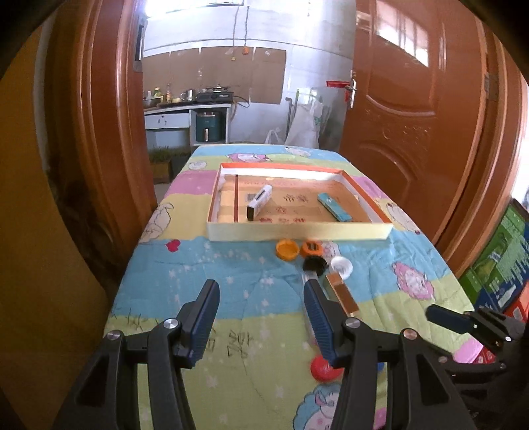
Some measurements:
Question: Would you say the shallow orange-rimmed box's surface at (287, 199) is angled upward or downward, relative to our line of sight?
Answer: Up

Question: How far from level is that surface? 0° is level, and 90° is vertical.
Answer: 1 degree

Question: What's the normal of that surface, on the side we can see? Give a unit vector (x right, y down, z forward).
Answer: x=0.07, y=-0.81, z=-0.58

